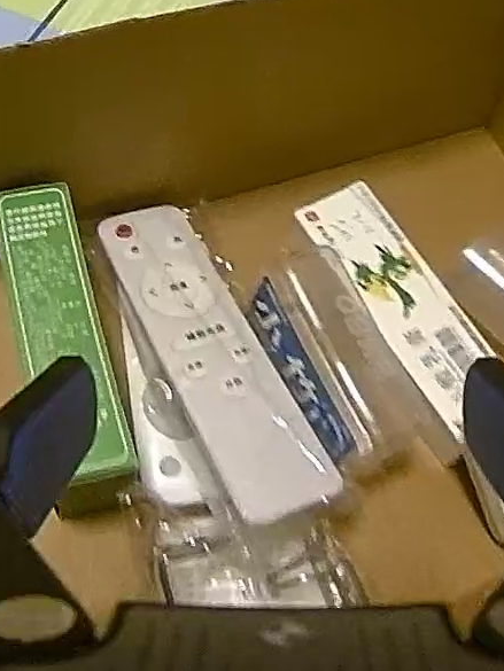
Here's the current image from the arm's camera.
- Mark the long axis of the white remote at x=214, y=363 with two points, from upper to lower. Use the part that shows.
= x=130, y=206 and x=302, y=517
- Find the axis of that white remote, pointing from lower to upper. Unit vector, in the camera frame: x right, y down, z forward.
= [-0.46, -0.80, 0.39]
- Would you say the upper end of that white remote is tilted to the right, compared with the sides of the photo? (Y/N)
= N
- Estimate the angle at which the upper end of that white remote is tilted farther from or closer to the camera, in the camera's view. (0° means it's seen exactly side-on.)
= 24° farther
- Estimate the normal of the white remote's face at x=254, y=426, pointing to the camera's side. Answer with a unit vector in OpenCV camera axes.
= [0.10, -0.44, -0.89]
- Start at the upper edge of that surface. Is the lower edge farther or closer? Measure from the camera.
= closer
